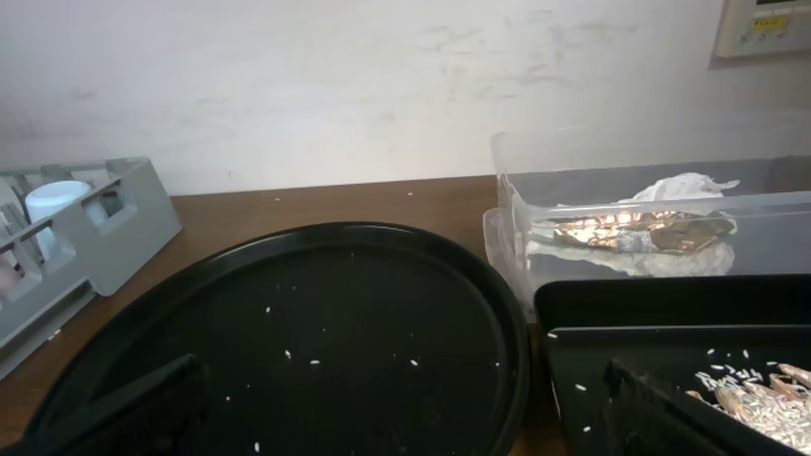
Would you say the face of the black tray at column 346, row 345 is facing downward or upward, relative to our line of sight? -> up
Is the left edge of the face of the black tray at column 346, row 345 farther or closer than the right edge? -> farther
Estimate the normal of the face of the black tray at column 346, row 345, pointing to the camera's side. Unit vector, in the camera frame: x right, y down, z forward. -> x=-0.11, y=-0.86, z=-0.50
